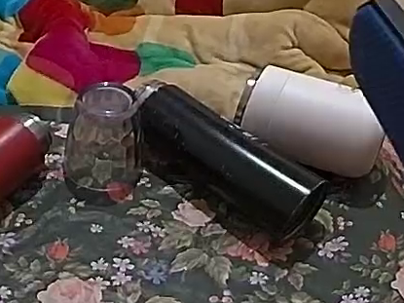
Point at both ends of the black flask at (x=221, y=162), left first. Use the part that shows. (x=132, y=100) and (x=312, y=219)
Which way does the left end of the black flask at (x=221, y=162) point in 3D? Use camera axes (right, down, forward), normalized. [-0.72, -0.52, 0.46]
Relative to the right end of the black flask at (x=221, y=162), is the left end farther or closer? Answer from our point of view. Farther
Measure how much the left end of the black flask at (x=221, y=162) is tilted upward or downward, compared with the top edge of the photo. 33 deg upward
